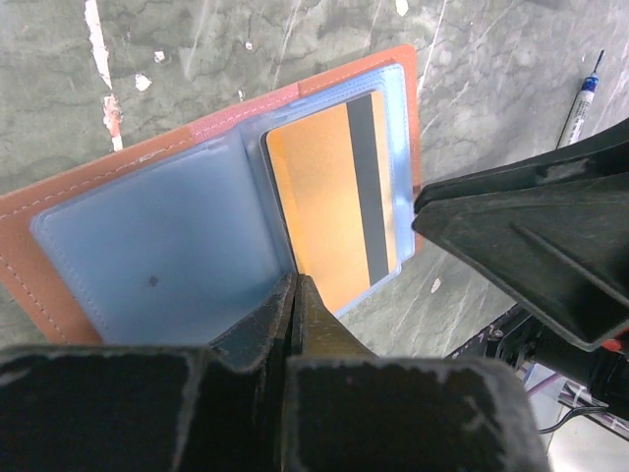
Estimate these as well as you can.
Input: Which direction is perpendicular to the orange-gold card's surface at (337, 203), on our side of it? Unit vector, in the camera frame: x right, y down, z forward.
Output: (0.62, 0.31, -0.72)
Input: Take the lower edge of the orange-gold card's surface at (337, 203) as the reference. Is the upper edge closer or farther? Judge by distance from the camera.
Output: closer
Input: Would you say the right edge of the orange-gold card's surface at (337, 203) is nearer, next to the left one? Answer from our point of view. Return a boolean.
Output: false
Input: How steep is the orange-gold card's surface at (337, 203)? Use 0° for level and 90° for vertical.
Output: 2 degrees
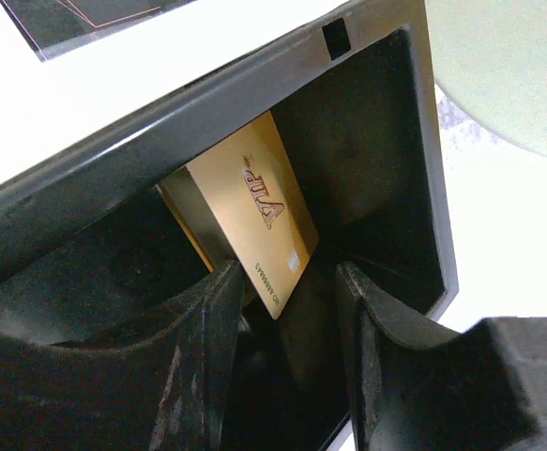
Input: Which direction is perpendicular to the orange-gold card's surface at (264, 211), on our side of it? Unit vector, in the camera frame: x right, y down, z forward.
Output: (0.77, 0.12, -0.62)
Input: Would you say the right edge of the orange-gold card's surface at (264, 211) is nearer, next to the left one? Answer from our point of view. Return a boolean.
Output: false
